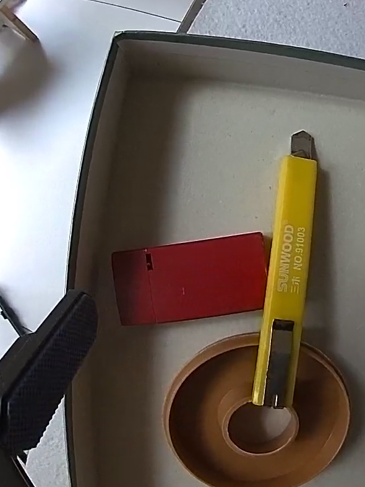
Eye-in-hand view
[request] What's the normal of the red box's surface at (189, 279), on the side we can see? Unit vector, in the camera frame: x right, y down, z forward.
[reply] x=-0.10, y=-0.06, z=-0.99
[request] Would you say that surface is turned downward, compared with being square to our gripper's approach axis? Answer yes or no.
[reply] no
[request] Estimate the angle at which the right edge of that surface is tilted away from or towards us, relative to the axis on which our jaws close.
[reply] 5 deg away
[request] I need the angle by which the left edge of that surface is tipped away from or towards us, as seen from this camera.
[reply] 5 deg away
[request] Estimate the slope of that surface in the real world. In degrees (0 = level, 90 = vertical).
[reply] 2 deg
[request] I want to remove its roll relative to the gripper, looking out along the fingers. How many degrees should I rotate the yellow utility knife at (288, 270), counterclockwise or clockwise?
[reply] turn it 9 deg CCW
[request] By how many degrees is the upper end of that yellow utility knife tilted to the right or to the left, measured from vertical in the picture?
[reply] 6 deg right
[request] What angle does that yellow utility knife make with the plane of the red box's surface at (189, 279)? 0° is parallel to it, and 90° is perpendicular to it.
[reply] 9 deg
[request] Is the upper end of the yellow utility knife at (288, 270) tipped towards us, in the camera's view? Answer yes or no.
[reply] no
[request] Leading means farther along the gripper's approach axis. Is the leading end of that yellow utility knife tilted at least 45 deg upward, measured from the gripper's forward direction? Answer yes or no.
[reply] yes
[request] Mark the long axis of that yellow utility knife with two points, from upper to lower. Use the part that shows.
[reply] (301, 131) and (271, 407)
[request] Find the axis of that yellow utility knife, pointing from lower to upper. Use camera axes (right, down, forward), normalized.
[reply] x=0.18, y=-0.97, z=0.19
